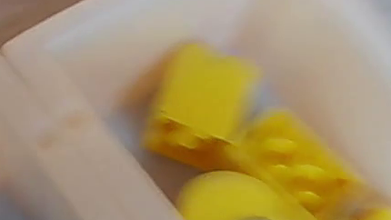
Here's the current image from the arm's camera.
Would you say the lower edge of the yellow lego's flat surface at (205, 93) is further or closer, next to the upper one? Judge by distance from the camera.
Closer.
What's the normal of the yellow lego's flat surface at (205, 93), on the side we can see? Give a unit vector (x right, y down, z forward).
x=0.21, y=-0.37, z=-0.90
